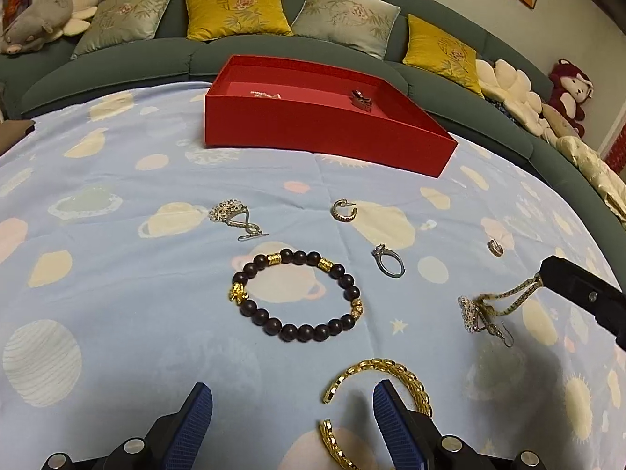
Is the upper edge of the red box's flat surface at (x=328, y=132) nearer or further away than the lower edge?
nearer

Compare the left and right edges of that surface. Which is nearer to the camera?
the left edge

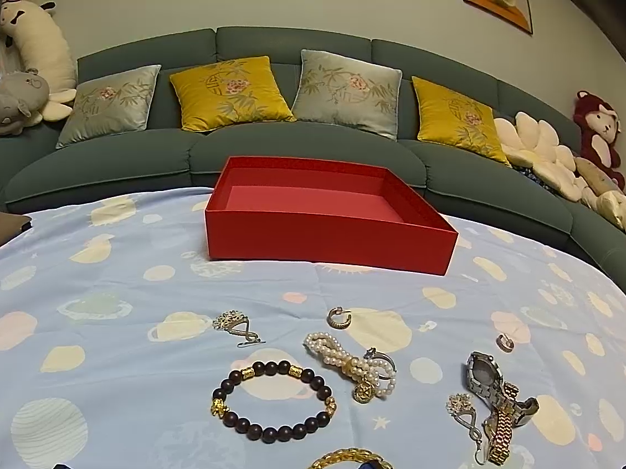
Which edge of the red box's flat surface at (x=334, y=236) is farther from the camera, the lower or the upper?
the lower edge

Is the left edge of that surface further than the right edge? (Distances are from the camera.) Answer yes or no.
no

